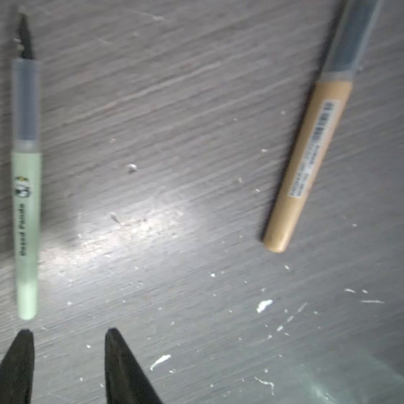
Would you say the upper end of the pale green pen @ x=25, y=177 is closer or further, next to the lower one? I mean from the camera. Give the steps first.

Ends: upper x=25, y=14; lower x=26, y=319
Axis, lower to upper (right, down, forward): (0.20, -0.95, -0.24)
Result: closer

